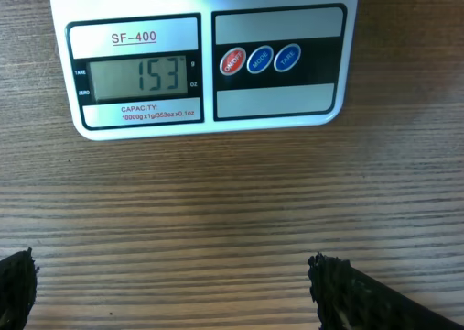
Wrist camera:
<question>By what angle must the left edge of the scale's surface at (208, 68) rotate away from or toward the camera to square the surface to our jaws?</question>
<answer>turn it 1 deg away from the camera</answer>
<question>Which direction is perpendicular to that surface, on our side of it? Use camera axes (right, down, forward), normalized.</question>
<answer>x=0.18, y=0.37, z=-0.91</answer>
